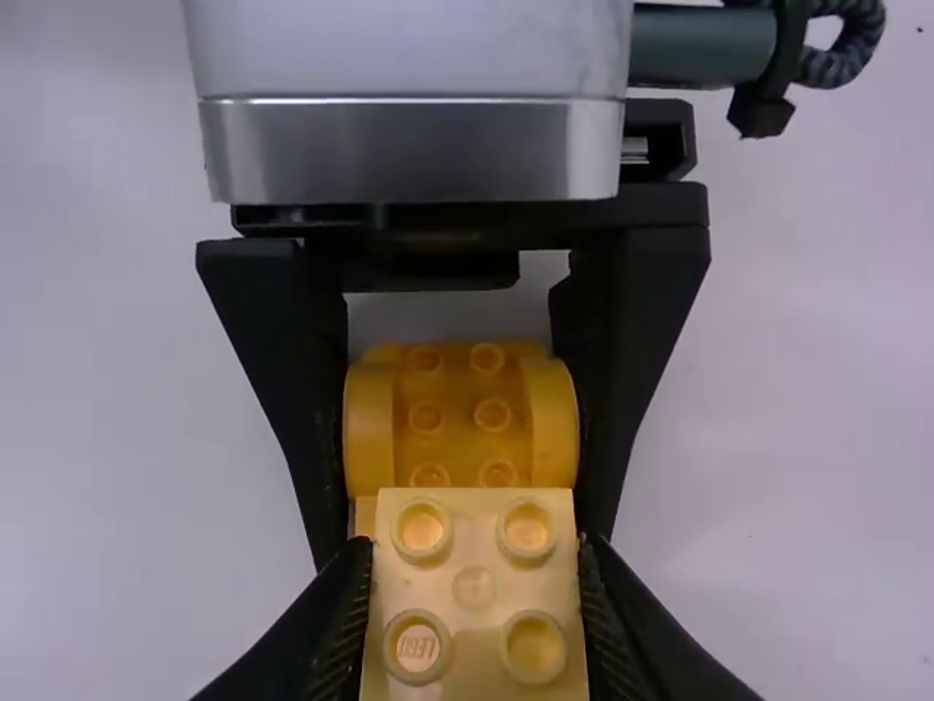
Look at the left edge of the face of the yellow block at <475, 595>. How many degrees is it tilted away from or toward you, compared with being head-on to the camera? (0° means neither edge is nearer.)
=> Toward by 1°.
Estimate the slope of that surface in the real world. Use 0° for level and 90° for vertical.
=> 2°.
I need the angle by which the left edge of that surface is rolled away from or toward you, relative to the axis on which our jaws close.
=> Toward by 2°.
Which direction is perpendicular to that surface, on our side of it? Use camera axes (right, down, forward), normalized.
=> (0.01, -0.48, -0.88)
